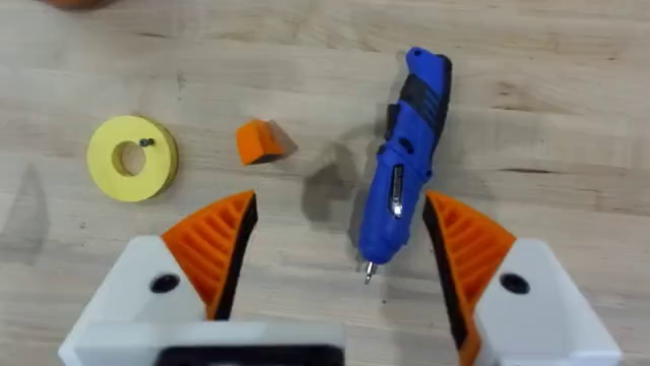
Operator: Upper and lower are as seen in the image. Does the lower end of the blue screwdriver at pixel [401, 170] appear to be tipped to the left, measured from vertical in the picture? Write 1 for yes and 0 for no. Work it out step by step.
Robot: Ends: lower [366, 283]; upper [439, 52]
Result: 1
